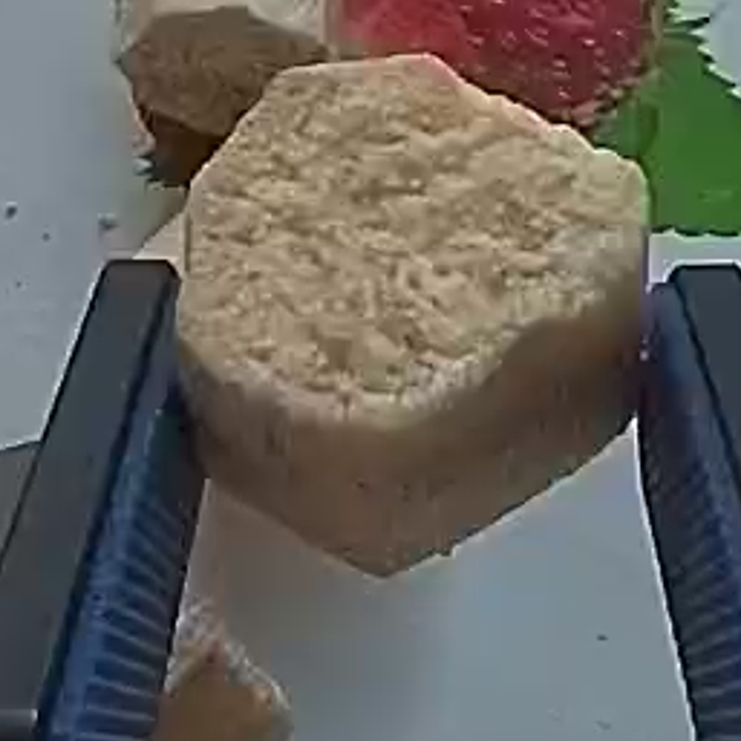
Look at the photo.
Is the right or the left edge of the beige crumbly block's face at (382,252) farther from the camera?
left
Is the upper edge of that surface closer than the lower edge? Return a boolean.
false
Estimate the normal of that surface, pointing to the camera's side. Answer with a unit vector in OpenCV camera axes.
(-0.17, -0.36, -0.92)
